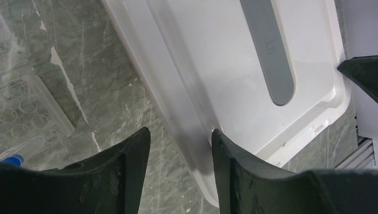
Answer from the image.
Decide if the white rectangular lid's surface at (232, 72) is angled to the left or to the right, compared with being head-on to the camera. Right.
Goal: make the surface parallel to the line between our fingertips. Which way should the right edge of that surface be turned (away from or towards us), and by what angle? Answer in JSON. {"turn": "towards", "degrees": 24}
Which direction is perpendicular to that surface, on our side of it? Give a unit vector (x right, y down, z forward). (0.40, 0.07, -0.91)
